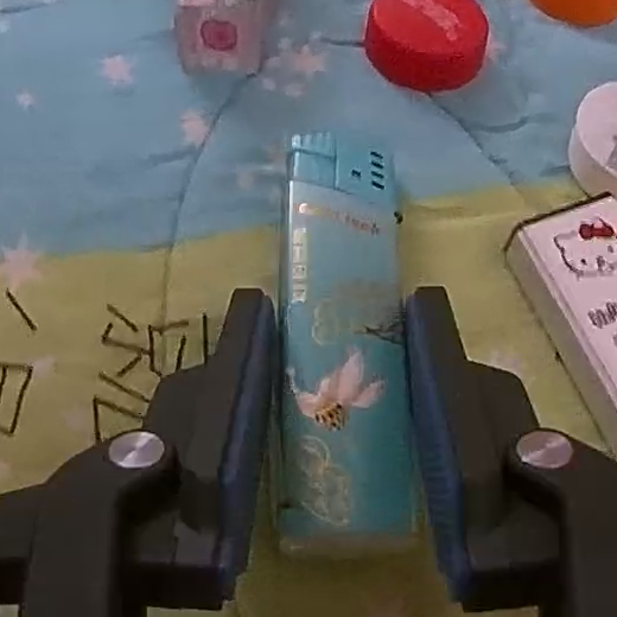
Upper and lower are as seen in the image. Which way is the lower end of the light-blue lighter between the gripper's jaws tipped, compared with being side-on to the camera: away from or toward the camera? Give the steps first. Ends: lower <342, 552>; upper <341, 134>
Axis, upper to lower (right, down, forward): x=-0.02, y=0.93, z=-0.37
Result: Toward
